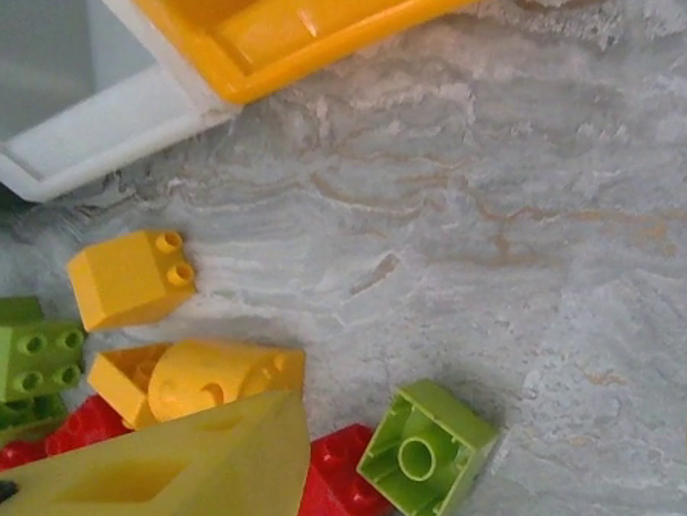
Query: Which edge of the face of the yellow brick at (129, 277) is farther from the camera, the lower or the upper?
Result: Upper
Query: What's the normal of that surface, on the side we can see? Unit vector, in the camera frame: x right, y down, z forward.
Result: x=0.10, y=-0.32, z=-0.94
